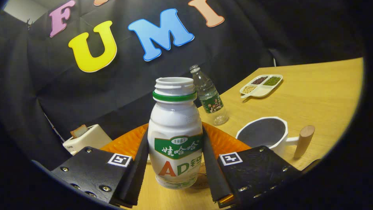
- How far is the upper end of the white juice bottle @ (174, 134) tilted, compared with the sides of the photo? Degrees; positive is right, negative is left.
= -1
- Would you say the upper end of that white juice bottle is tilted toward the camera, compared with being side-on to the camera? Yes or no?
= yes
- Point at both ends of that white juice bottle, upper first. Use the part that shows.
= (173, 77) and (175, 189)
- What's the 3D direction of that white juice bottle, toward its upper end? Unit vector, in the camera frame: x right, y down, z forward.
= (-0.01, -0.99, -0.15)
